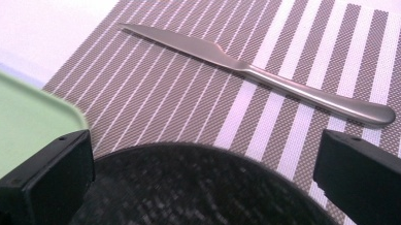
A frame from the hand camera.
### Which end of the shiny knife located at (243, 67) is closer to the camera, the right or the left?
right

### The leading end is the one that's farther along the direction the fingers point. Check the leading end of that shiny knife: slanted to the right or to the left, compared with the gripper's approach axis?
left

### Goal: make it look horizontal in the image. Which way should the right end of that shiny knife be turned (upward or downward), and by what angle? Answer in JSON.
{"turn": "up", "degrees": 22}

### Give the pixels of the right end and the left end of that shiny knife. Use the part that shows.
(389, 126) and (120, 19)

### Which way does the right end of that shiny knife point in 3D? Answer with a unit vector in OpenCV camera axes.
(0.88, 0.42, -0.22)

